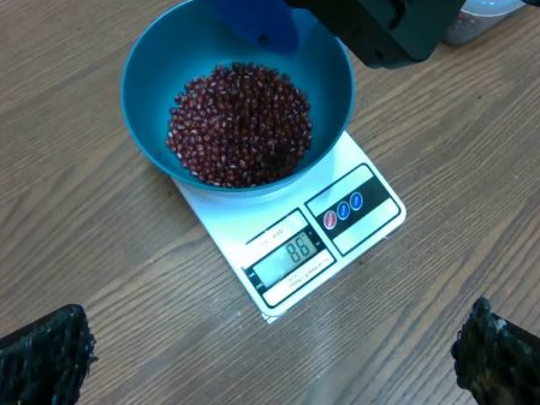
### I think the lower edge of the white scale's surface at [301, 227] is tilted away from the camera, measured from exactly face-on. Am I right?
No.

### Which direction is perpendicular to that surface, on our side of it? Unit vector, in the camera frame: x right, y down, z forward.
(0.05, -0.23, -0.97)

